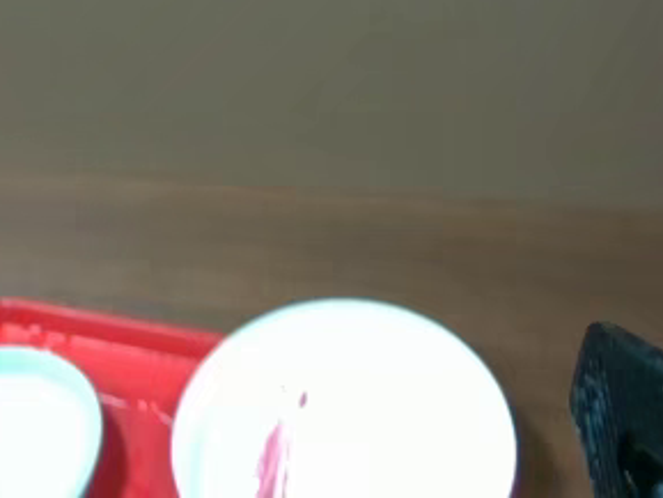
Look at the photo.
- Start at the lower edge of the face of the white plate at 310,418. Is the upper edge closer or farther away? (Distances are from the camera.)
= Farther away
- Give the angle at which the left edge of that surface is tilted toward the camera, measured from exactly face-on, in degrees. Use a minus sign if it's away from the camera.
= -4
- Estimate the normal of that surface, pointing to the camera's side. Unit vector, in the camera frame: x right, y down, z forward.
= x=-0.04, y=-0.73, z=-0.69
